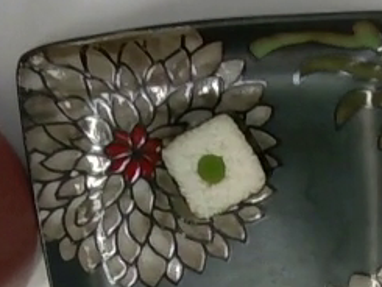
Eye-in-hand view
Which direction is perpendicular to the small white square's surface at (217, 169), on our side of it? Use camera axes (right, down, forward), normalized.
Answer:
x=-0.21, y=0.08, z=-0.97
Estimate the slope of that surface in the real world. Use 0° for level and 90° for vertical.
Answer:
4 deg
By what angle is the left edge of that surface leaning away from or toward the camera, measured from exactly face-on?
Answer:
away from the camera by 10 deg
